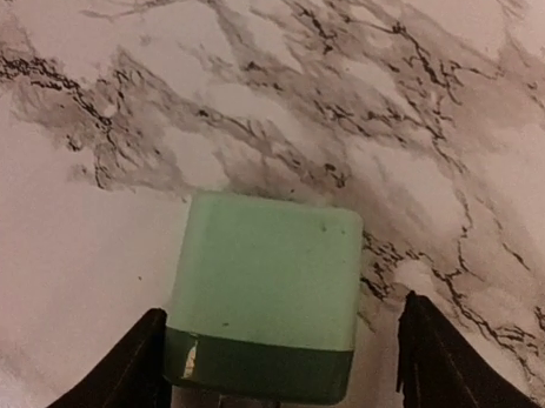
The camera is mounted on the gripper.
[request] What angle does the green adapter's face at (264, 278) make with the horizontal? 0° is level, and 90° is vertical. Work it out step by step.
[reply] Normal (right, down, forward): [0.04, -0.25, -0.97]
Up: [0.05, -0.20, -0.98]
Result: 3 degrees
